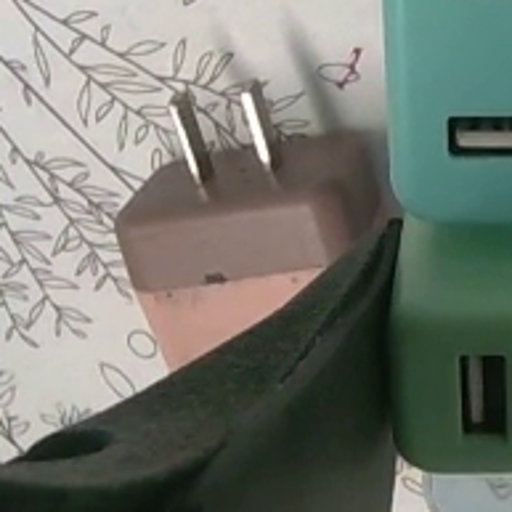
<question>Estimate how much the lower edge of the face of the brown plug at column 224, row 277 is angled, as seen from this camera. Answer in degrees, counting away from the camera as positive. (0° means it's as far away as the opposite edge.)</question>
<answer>28</answer>
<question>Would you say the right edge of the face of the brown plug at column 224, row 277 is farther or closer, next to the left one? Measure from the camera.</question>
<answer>closer</answer>
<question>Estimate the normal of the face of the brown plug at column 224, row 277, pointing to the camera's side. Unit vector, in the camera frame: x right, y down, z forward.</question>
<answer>x=-0.39, y=0.42, z=-0.82</answer>
